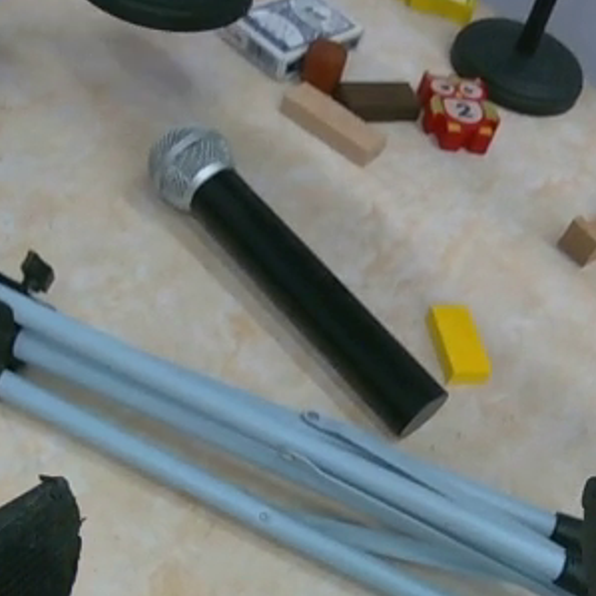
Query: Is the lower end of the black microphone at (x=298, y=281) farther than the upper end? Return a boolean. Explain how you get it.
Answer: Ends: lower (x=426, y=419); upper (x=163, y=136)
Axis, upper to lower (right, down, forward): x=0.63, y=0.68, z=-0.36
Result: false
